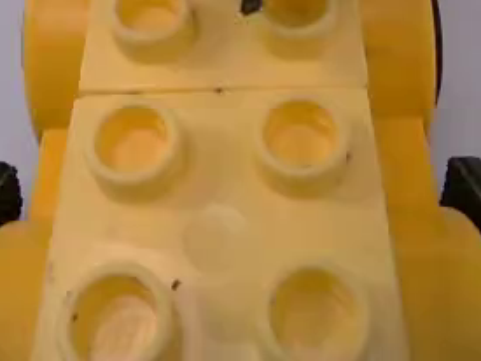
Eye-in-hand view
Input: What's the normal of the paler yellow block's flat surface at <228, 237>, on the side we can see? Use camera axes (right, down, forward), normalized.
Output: [-0.06, -0.41, -0.91]
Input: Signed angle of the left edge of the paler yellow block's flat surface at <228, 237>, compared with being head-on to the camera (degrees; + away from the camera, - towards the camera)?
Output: 4
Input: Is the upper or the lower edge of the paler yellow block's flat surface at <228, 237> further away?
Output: the upper edge
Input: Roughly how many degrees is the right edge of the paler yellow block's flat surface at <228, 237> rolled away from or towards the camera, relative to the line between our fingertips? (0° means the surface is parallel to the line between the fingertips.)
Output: 3° towards the camera
